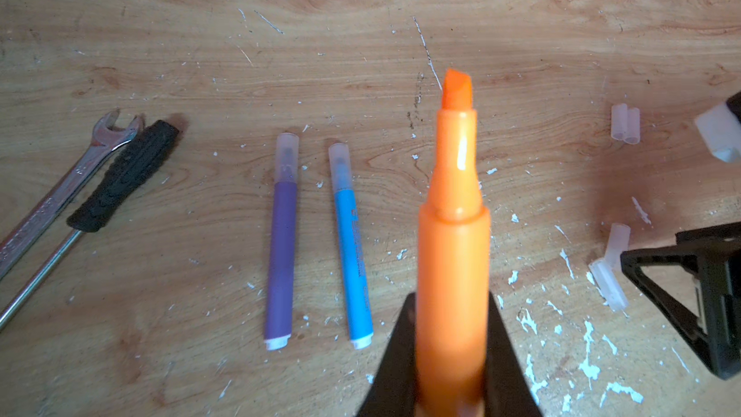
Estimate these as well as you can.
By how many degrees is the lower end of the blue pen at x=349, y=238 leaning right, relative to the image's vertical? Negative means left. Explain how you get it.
Ends: lower x=363, y=348; upper x=337, y=143
Result: 7
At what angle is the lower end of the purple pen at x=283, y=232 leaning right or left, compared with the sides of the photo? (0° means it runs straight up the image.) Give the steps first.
Ends: lower x=277, y=349; upper x=288, y=133
Result: 3° left.
